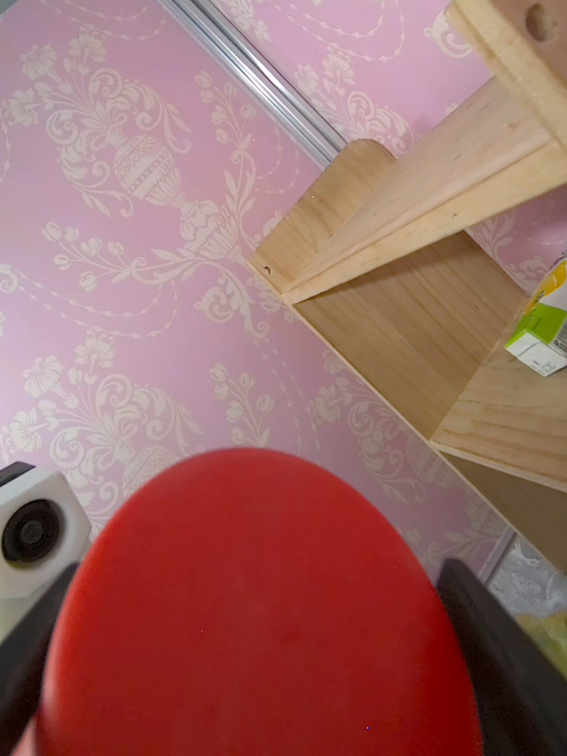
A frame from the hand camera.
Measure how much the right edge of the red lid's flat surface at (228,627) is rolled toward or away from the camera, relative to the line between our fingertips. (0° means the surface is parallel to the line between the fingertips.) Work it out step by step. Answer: Normal (right, down, forward): x=0.21, y=-0.55, z=-0.81
Line between the fingertips: x=1.00, y=0.00, z=0.05
Result: away by 10°
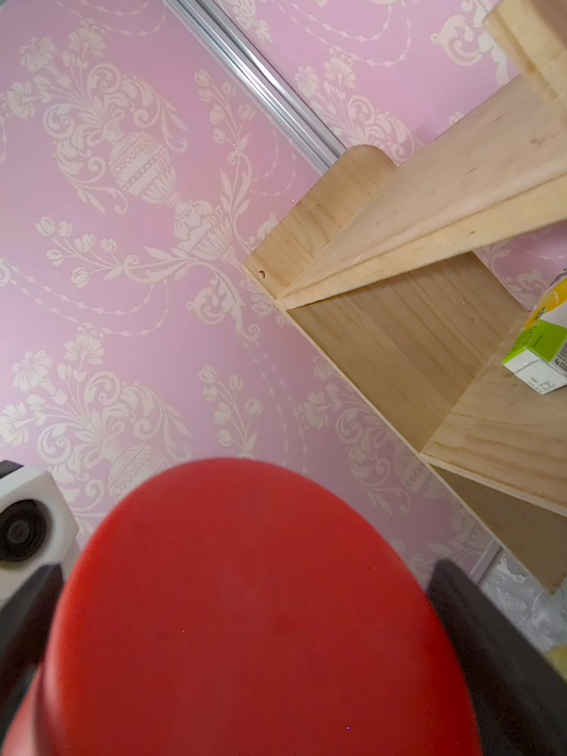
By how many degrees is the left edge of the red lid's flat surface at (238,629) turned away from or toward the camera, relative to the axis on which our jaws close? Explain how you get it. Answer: Normal (right, down, forward): x=0.23, y=-0.67, z=-0.70
Line between the fingertips: x=1.00, y=0.00, z=0.09
Result: toward by 9°
